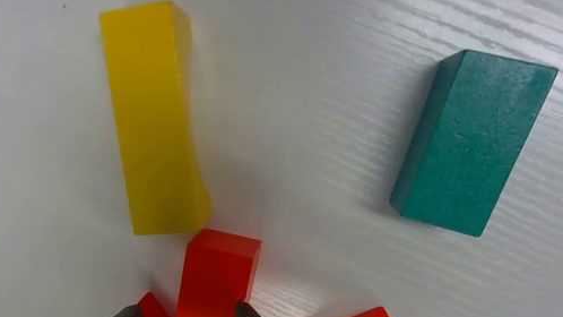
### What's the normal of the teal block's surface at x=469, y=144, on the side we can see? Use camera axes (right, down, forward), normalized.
(-0.10, 0.08, -0.99)

